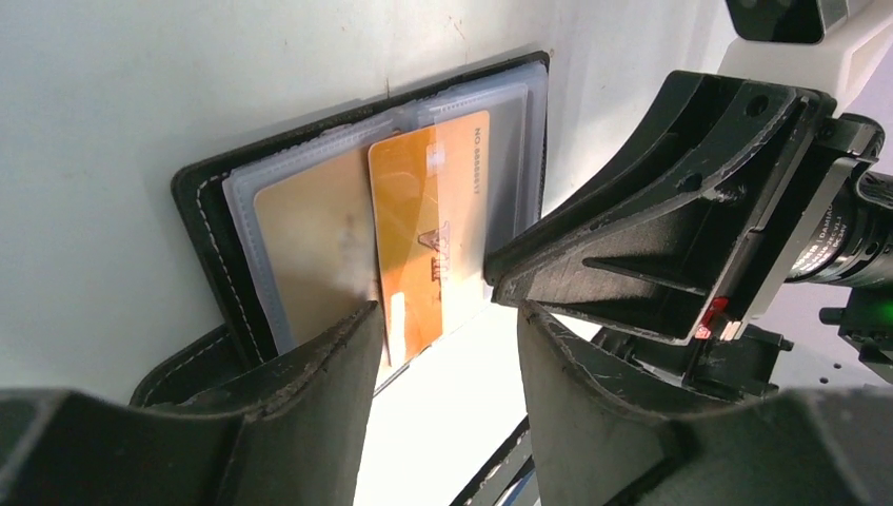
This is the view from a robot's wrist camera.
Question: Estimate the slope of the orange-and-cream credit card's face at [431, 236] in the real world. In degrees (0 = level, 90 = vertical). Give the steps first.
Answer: Normal (right, down, forward): x=0.74, y=0.31, z=-0.59
Up: x=0.78, y=0.30, z=-0.55
Result: 3°

